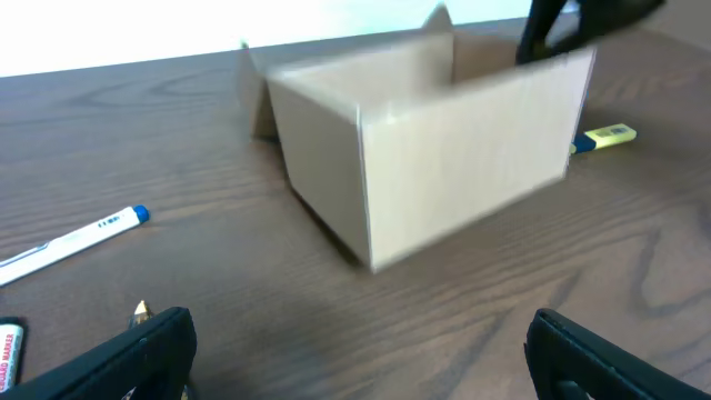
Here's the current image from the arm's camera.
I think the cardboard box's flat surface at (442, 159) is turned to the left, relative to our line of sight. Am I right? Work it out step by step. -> Normal (right, down, forward): (0.50, 0.51, -0.70)
Result: No.
